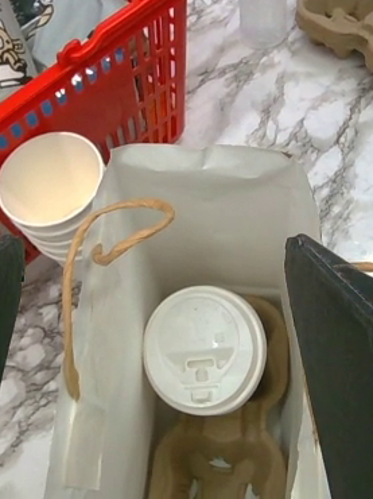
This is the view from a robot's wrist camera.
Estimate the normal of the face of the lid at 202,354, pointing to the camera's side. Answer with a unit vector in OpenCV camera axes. [-0.24, -0.30, -0.92]
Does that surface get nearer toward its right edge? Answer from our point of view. yep
